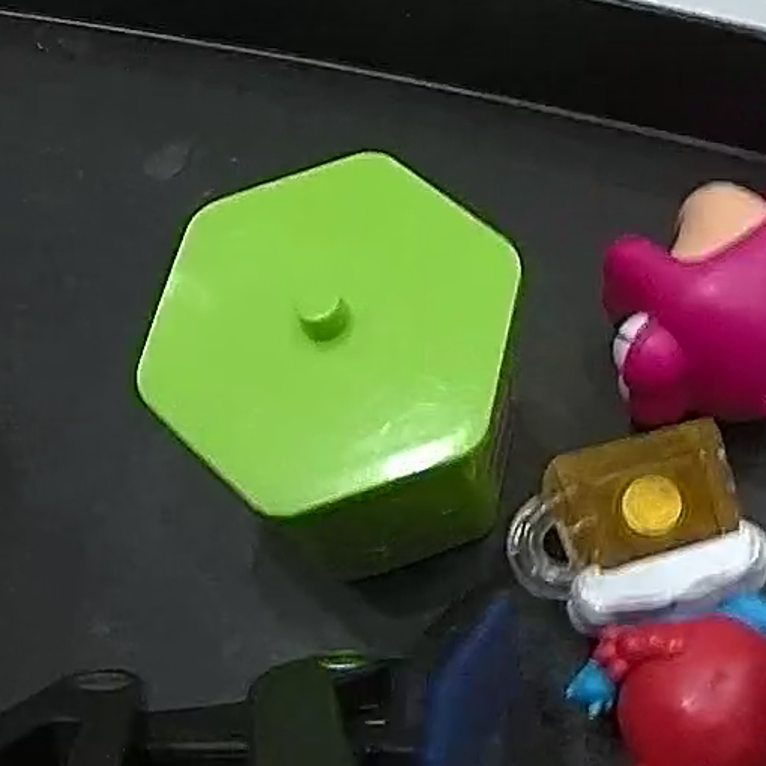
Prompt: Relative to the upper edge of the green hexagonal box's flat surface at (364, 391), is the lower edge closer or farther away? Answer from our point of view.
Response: Closer

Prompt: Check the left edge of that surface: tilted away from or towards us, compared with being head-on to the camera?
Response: Away

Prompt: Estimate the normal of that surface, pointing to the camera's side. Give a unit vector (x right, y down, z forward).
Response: (-0.15, -0.39, -0.91)

